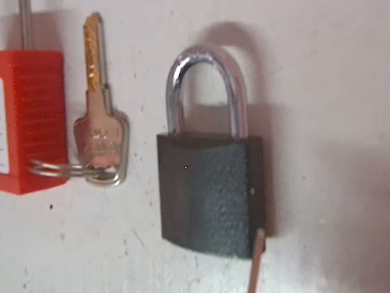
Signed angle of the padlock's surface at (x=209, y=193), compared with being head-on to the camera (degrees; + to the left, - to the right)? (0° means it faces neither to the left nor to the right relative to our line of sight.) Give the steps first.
Normal (right, down, forward): [-0.62, 0.13, -0.78]
Result: 37
